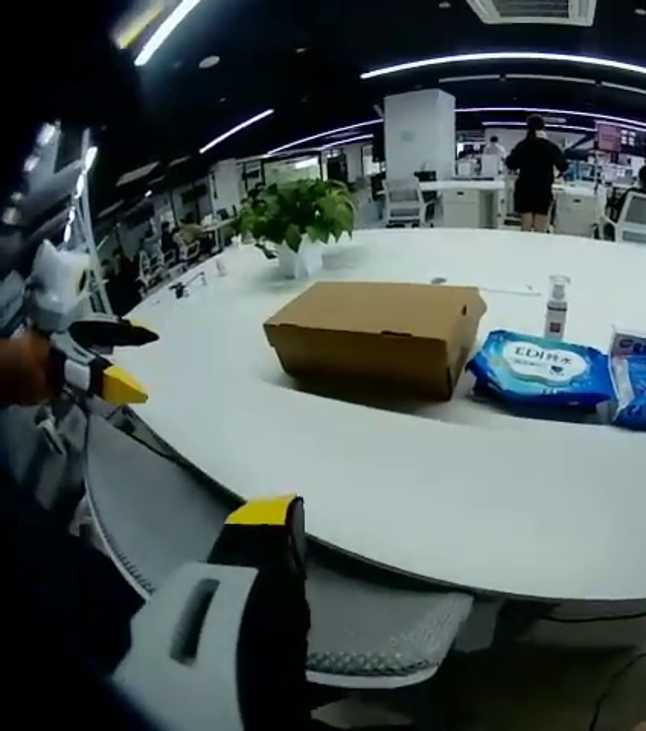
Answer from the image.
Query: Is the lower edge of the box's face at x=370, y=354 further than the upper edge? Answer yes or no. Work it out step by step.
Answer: Normal (right, down, forward): [-0.57, 0.54, -0.62]
Result: yes
